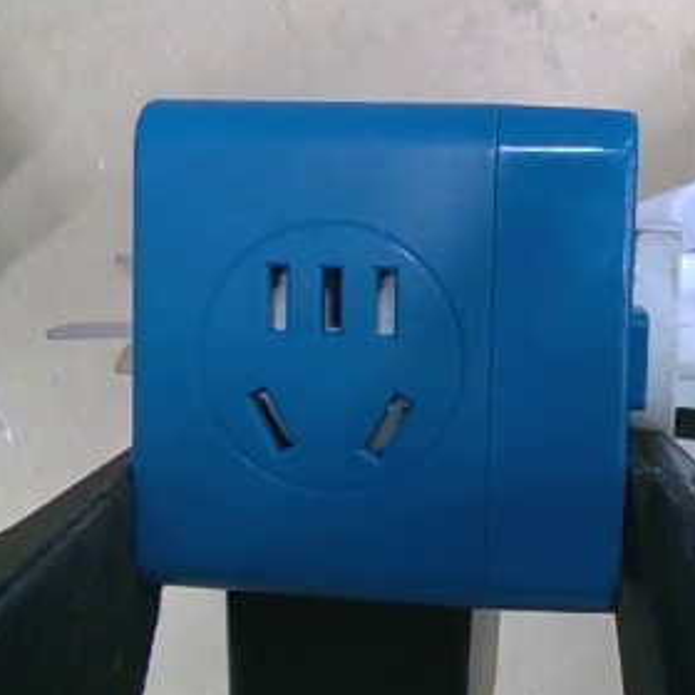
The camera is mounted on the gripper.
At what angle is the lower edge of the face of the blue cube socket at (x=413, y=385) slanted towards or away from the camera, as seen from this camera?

away by 7°

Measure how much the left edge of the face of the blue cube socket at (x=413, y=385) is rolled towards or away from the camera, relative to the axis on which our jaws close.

away by 6°

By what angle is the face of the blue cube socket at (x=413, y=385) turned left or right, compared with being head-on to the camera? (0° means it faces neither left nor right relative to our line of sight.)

left by 8°

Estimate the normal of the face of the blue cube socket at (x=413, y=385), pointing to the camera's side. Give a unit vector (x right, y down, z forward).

(-0.20, 0.09, -0.98)

